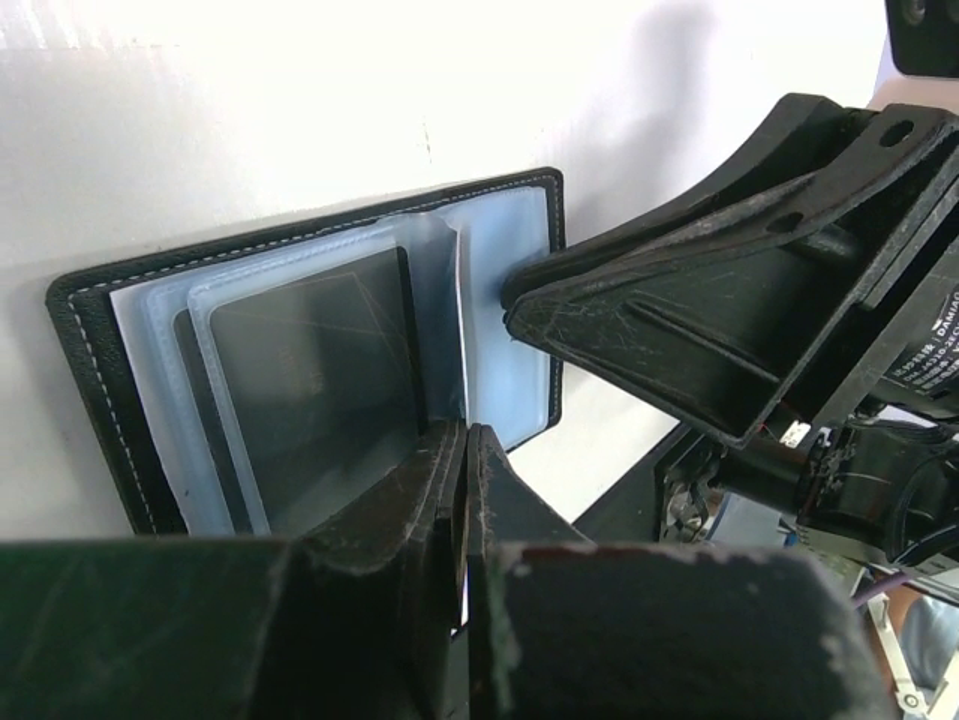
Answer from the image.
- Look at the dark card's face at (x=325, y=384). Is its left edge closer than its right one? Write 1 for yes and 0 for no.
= 1
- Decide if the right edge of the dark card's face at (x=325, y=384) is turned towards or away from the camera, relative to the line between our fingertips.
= away from the camera
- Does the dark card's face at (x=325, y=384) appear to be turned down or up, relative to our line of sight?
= down
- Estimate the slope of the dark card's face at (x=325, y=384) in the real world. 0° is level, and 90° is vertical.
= 2°
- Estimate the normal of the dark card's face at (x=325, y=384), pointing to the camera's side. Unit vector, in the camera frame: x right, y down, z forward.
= (0.75, 0.27, -0.61)
